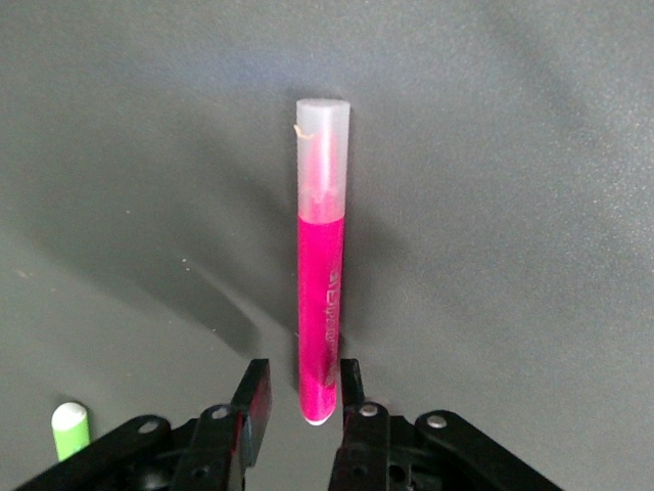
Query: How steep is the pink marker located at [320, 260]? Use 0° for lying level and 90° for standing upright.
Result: 2°
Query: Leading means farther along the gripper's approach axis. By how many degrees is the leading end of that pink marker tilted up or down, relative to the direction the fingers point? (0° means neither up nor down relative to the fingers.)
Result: 68° down
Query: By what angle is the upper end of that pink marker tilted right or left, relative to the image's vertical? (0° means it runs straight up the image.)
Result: 1° right
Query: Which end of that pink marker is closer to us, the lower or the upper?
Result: upper
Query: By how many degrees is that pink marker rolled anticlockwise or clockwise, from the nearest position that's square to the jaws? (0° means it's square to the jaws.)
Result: 3° clockwise
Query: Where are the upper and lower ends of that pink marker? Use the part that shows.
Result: [324, 100] and [316, 425]
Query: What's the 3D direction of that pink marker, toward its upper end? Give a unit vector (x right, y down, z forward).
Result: x=0.03, y=-0.89, z=-0.45
